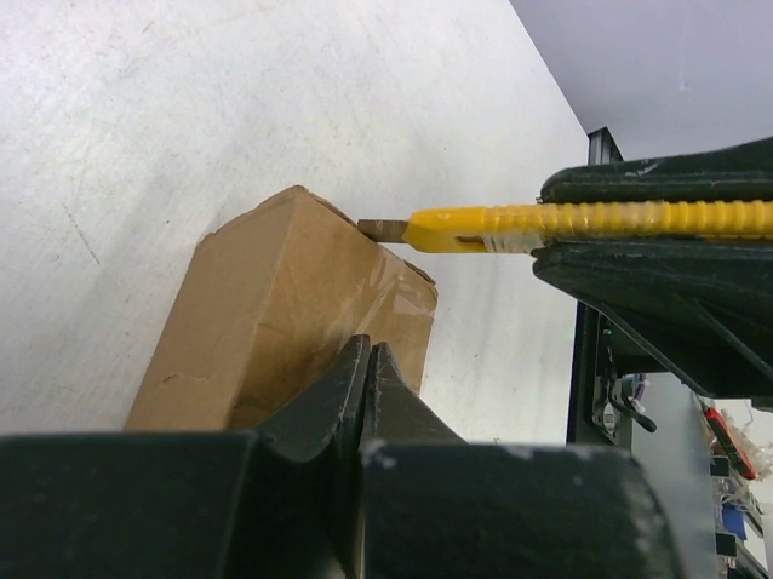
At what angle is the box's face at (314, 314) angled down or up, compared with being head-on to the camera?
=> Up by 5 degrees
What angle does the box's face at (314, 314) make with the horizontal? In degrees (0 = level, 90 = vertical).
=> 4 degrees
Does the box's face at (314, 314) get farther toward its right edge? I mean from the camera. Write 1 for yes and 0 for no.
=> 1
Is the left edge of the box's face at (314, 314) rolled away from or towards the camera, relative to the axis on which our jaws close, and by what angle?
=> Towards the camera by 46 degrees
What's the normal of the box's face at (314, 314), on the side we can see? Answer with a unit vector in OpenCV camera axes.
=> x=0.72, y=-0.11, z=-0.69
